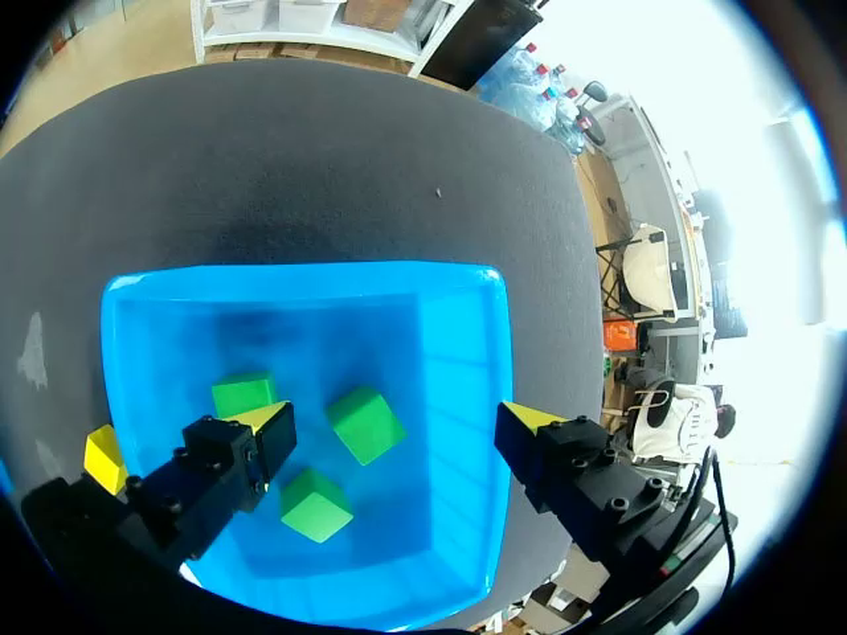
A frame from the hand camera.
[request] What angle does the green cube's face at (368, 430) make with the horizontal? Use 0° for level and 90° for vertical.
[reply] 2 deg
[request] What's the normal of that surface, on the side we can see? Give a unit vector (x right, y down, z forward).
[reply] [0.46, -0.06, -0.88]
